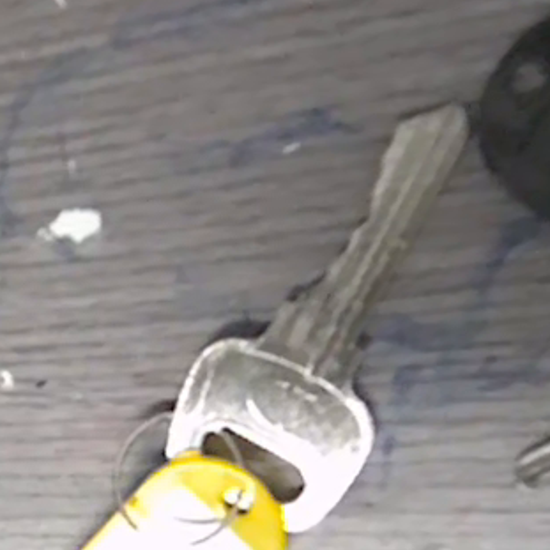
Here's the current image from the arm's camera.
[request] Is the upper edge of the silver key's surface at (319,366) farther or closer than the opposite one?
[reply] Closer
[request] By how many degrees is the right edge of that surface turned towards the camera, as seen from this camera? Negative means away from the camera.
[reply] 4
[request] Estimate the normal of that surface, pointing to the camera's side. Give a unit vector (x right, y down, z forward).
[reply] x=-0.10, y=0.16, z=-0.98
